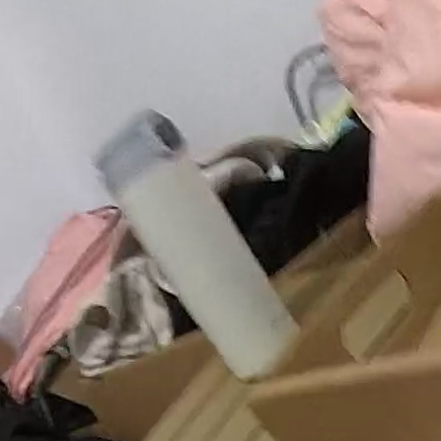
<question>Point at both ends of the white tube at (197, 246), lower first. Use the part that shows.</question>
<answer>(280, 365) and (120, 129)</answer>
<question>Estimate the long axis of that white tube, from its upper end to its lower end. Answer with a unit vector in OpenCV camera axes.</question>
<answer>(0.55, 0.82, 0.13)</answer>
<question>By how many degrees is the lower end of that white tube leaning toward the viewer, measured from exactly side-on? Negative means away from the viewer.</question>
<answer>-9</answer>
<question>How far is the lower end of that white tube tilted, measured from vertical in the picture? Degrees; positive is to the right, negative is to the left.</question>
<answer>34</answer>
